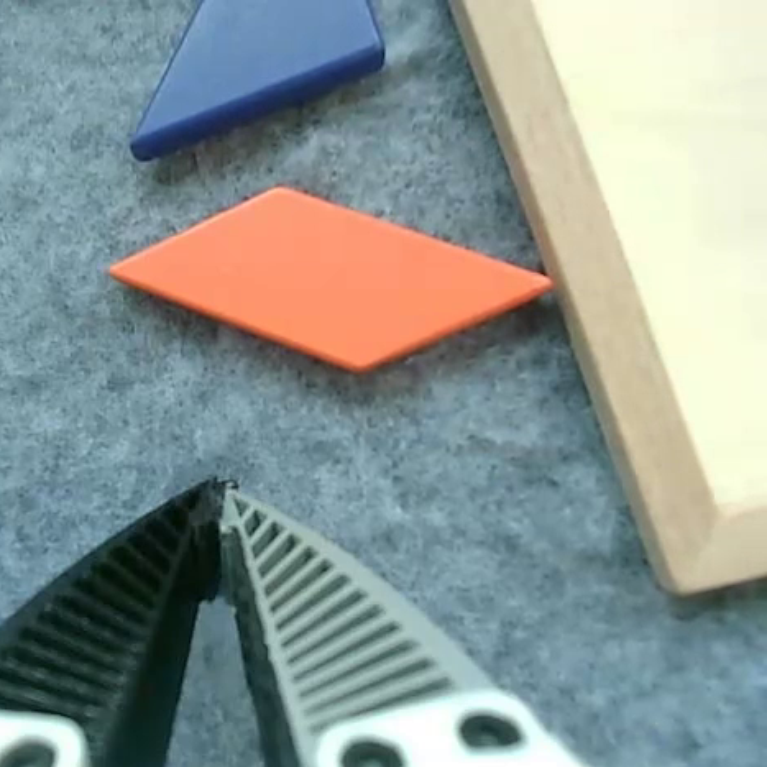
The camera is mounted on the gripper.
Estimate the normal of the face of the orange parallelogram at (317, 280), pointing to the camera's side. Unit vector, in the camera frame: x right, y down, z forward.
(0.02, -0.05, -1.00)
